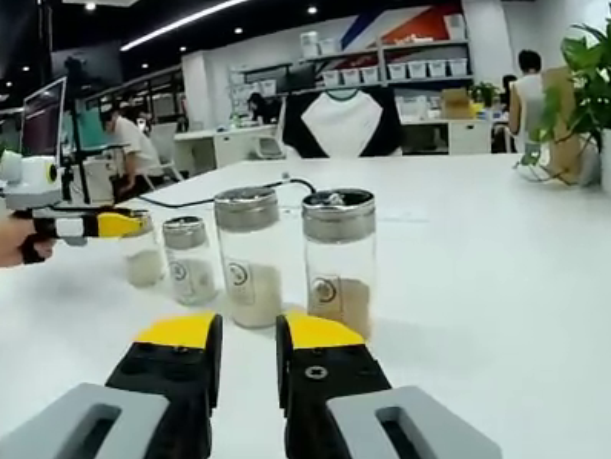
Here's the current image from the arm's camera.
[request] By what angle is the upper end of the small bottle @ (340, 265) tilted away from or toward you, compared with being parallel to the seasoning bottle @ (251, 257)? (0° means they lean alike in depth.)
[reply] toward me by 3°
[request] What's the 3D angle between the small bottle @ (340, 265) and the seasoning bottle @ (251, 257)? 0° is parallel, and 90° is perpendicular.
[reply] 3°
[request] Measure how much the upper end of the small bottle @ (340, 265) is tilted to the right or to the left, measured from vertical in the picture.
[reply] to the left by 2°
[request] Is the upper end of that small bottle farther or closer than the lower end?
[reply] closer
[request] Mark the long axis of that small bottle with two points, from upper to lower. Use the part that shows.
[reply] (336, 189) and (341, 340)
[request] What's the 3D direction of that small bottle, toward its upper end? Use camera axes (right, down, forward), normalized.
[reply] (-0.08, -0.94, -0.34)
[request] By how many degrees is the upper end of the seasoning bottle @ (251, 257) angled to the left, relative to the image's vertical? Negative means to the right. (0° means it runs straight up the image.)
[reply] 5
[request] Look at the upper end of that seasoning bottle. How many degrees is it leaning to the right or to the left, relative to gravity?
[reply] to the right by 2°
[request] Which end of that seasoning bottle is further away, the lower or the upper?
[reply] the lower end
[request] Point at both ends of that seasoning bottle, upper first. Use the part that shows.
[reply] (244, 187) and (257, 327)
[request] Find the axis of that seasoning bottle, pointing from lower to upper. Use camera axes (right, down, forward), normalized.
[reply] (-0.05, -0.95, -0.30)
